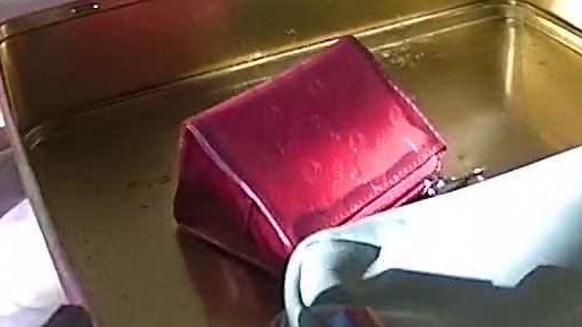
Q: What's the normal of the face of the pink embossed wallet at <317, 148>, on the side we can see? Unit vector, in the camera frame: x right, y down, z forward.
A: (0.40, -0.49, -0.77)
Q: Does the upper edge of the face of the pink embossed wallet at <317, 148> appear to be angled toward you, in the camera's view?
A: No
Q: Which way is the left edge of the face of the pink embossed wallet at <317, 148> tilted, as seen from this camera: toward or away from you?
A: Toward
